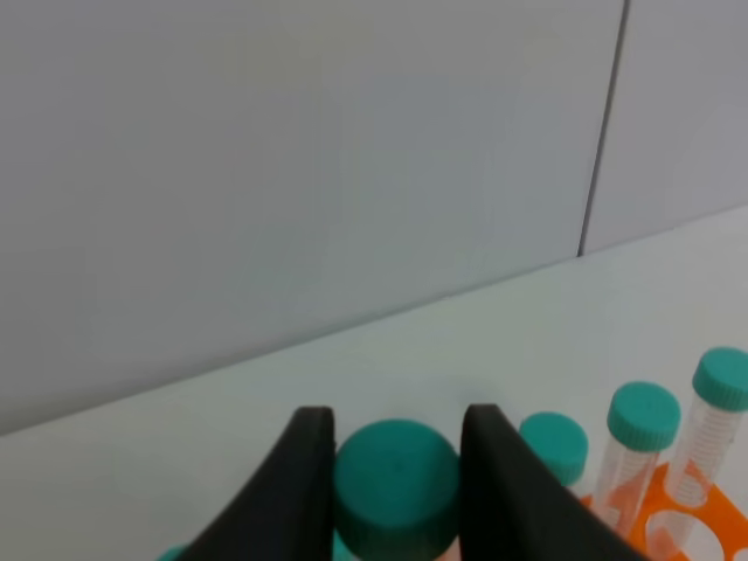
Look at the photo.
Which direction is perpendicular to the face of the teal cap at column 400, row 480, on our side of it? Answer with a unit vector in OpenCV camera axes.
[0.07, -0.74, -0.67]
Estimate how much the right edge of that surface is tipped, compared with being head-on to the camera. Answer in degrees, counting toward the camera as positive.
-6
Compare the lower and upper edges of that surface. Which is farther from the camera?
upper
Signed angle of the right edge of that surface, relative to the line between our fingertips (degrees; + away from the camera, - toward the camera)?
5
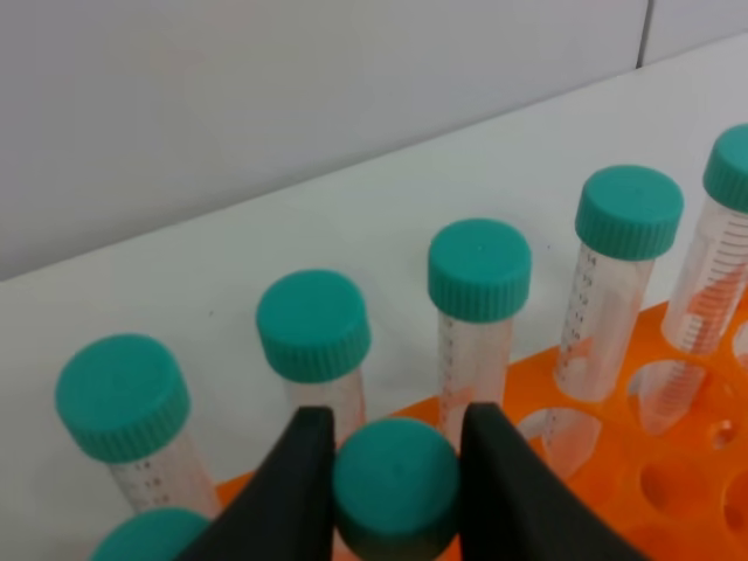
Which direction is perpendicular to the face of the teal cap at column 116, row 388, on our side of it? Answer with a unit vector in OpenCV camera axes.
[-0.03, -0.60, -0.80]
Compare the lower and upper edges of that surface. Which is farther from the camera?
upper
